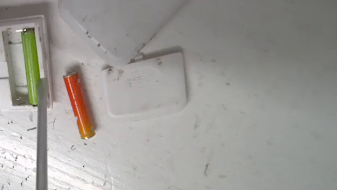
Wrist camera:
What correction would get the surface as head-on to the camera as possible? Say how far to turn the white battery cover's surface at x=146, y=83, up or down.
Turn it up by 9°.
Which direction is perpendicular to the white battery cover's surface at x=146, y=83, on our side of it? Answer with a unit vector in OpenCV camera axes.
(0.19, 0.19, -0.96)
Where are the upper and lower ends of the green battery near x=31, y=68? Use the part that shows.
x=28, y=28 and x=34, y=105
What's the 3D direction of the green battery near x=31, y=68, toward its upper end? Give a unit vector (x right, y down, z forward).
(0.04, -0.98, -0.21)
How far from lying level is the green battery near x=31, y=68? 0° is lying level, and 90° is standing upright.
0°.
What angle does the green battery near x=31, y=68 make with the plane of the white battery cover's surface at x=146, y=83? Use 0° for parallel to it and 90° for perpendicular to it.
1°.
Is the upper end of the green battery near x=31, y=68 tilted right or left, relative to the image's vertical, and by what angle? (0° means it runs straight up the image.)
Left by 5°.
